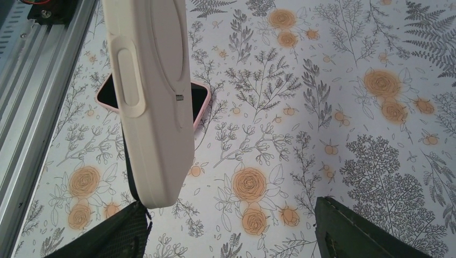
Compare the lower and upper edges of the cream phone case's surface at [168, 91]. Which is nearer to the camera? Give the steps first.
Normal (right, down, forward): x=0.99, y=-0.08, z=-0.07
Result: the lower edge
